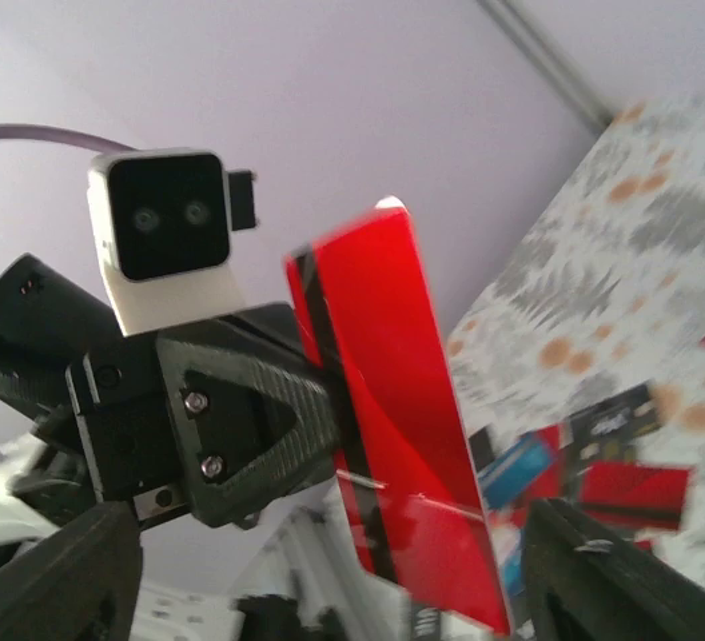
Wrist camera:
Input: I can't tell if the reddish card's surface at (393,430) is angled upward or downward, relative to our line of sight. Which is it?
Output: down
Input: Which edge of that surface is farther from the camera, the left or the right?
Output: left
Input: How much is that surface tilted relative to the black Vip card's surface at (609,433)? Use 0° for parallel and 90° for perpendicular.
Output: 49°
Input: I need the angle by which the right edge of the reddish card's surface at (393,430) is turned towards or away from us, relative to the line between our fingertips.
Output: towards by 53°
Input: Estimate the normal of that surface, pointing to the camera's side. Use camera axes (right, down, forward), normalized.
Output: x=-0.79, y=0.22, z=-0.57
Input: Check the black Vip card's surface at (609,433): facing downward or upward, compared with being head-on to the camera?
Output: up
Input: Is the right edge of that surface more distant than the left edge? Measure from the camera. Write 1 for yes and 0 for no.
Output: 0
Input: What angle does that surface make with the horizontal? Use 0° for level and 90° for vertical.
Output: 1°
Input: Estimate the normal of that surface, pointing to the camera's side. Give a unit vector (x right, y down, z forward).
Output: x=-0.73, y=-0.58, z=-0.37
